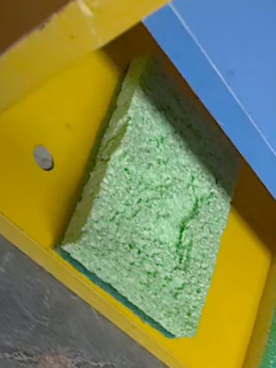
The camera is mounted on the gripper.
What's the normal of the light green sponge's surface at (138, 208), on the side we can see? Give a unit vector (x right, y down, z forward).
[0.63, -0.31, -0.71]
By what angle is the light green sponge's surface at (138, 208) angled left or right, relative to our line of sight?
41° right
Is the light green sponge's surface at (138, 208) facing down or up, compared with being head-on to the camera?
Up
